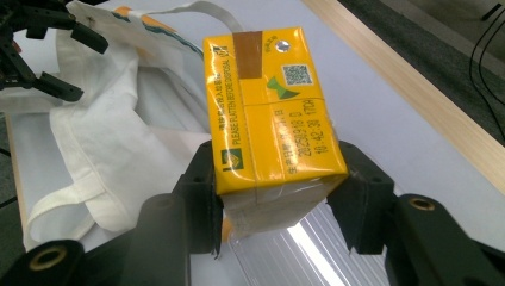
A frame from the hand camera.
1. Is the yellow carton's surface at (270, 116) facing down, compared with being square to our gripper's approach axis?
no
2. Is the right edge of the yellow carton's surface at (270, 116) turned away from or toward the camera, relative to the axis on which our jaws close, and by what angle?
toward the camera by 1°
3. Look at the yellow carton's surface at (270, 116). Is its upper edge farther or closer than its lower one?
farther
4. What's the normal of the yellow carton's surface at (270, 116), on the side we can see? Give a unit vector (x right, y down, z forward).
[-0.01, -0.34, -0.94]
